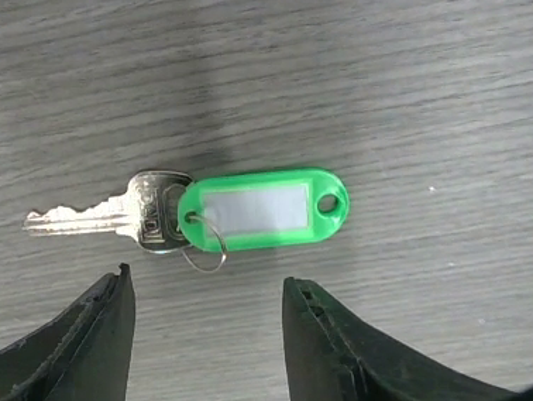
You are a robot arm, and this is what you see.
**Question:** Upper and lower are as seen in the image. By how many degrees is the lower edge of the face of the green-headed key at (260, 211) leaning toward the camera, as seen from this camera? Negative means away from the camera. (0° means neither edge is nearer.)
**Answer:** -20

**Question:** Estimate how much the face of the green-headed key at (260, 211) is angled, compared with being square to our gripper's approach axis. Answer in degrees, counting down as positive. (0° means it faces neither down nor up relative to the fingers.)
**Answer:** -29

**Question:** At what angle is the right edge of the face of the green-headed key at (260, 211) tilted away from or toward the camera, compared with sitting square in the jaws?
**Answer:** 4 degrees toward

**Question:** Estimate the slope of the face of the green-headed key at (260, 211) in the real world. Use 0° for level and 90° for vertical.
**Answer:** 2 degrees

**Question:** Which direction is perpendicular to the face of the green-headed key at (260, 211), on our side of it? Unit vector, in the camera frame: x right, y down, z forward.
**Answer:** [0.02, 0.32, -0.95]

